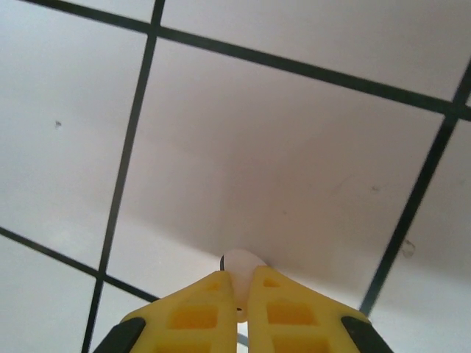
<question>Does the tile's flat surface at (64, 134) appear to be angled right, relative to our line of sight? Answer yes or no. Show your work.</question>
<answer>Normal (right, down, forward): [-0.23, 0.14, -0.96]
Result: No.</answer>
